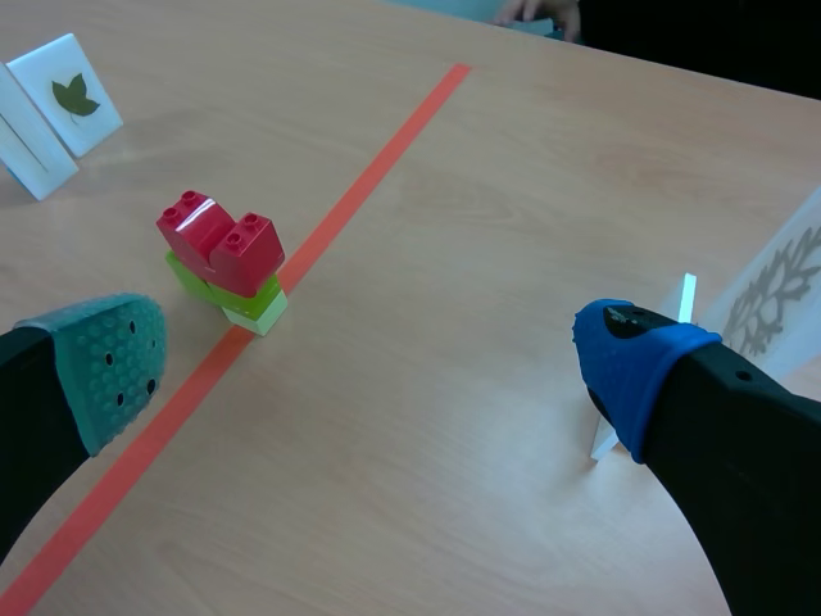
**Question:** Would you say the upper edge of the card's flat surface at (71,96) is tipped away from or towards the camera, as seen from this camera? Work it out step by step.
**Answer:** Normal (right, down, forward): (0.89, 0.37, -0.27)
Result: towards the camera

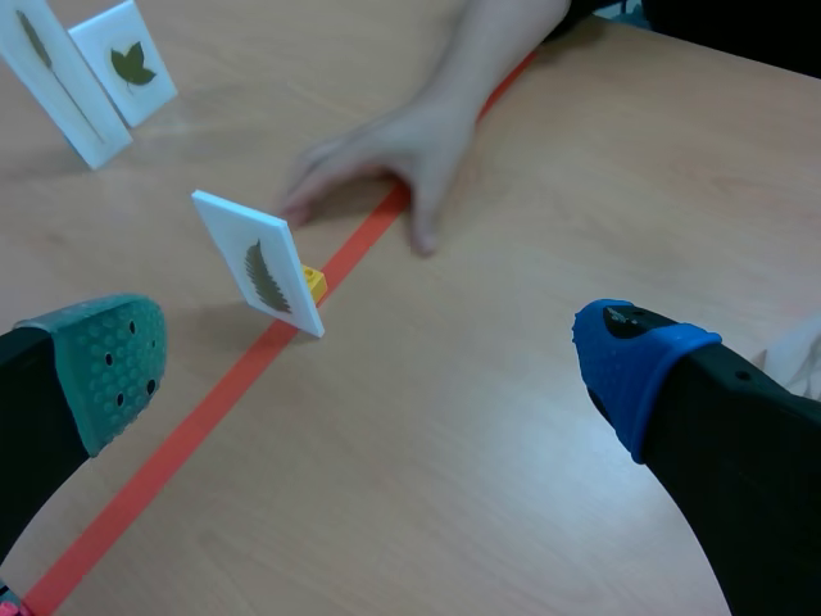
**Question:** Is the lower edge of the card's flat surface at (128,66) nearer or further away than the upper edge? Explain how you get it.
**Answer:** Normal (right, down, forward): (0.83, 0.46, -0.30)
Result: further away

